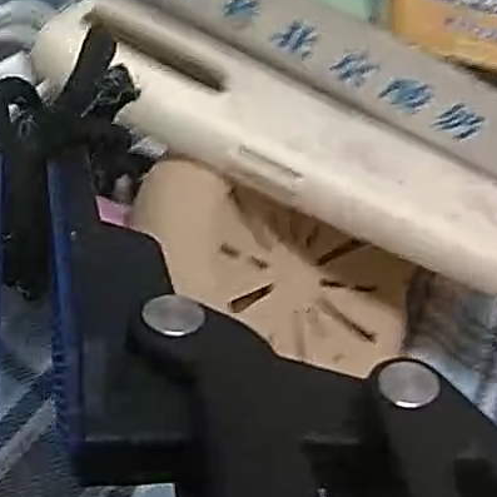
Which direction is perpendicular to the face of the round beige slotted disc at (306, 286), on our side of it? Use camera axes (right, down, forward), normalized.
[0.46, -0.40, -0.79]
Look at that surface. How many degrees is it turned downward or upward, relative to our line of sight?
Up by 25°
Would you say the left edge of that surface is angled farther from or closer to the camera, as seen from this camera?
Closer
